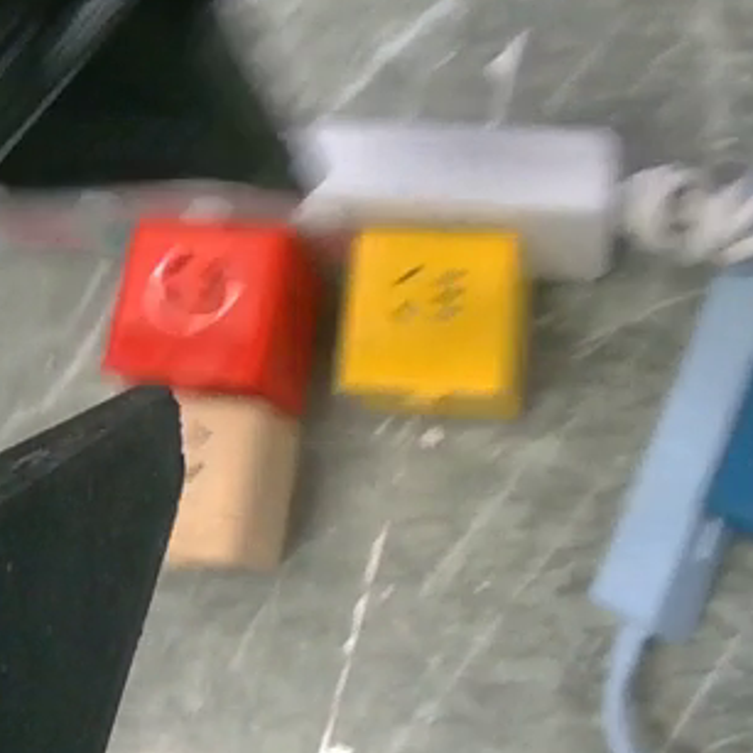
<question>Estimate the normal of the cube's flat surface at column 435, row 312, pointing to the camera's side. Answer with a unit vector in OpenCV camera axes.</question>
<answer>(-0.23, -0.18, -0.96)</answer>
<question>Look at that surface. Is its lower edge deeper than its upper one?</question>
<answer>No</answer>
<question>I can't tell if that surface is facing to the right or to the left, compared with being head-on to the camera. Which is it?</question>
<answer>Left</answer>
